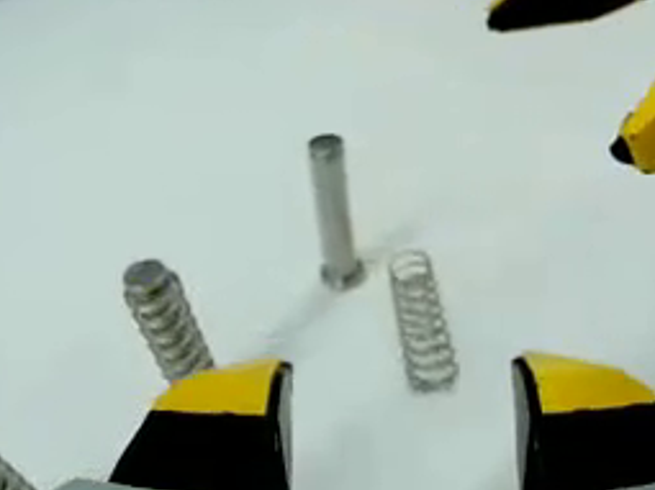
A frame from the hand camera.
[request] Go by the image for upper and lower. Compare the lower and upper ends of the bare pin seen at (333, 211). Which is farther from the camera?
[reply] lower
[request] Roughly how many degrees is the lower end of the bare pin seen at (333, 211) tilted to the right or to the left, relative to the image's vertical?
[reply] right by 8°
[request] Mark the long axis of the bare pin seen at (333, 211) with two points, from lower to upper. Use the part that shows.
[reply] (344, 288) and (323, 134)
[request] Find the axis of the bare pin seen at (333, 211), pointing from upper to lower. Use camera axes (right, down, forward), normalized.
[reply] (0.11, 0.75, 0.65)
